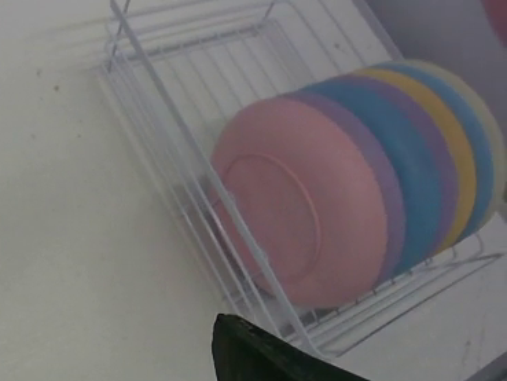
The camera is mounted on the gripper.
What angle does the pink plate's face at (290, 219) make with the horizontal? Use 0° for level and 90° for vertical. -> 88°
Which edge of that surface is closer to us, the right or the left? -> right
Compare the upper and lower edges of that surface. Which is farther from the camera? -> lower
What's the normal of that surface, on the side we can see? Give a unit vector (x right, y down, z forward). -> (-0.69, 0.33, -0.65)
